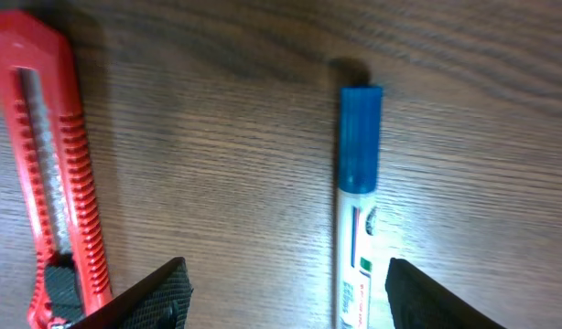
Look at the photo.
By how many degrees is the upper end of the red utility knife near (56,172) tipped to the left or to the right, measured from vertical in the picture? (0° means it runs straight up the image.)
left by 9°

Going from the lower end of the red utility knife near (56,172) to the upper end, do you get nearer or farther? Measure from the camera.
nearer

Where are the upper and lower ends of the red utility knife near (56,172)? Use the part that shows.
(31,13) and (78,322)

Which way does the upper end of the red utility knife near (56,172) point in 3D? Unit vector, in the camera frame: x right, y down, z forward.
(0.12, -0.93, -0.35)

